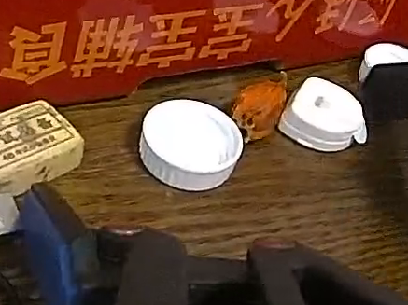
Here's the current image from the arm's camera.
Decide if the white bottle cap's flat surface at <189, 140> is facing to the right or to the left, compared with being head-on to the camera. Right
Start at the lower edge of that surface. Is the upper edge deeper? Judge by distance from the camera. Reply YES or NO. YES
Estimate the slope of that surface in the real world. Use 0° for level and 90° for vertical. 5 degrees
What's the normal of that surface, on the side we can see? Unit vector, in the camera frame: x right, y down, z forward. [0.29, -0.65, -0.70]
